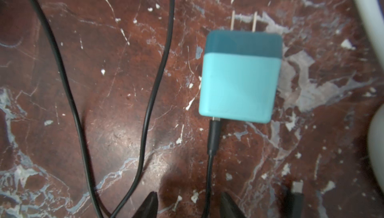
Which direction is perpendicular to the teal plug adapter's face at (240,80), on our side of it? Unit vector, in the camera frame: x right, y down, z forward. x=-0.08, y=-0.03, z=-1.00
